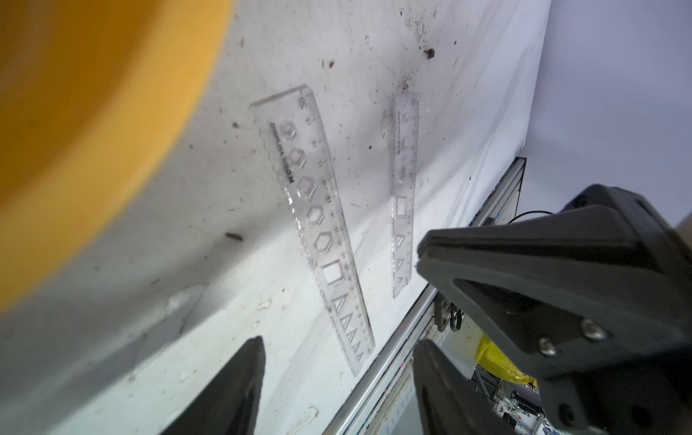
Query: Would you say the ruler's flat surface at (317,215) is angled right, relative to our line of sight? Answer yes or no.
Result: Yes
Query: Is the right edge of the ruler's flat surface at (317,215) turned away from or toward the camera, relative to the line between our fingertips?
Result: Away
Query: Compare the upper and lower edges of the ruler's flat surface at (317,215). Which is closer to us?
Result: Upper
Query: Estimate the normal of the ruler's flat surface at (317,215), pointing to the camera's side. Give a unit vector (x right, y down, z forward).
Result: [0.71, 0.26, -0.65]
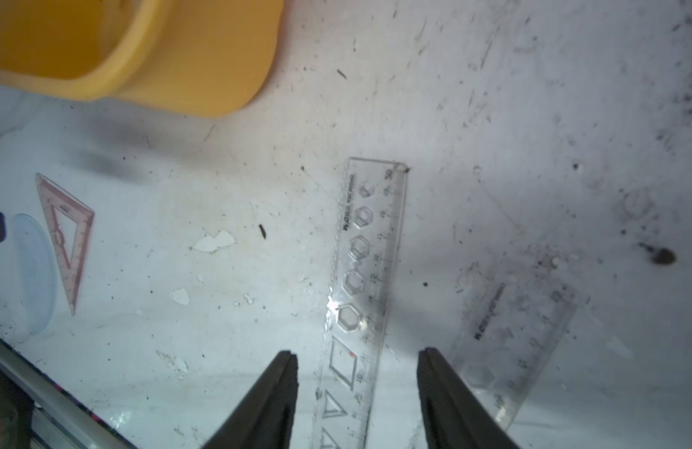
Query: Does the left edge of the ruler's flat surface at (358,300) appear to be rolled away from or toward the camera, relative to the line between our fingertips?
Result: Away
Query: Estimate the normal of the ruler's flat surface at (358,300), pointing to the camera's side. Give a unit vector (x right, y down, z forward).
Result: [-0.35, 0.07, -0.93]
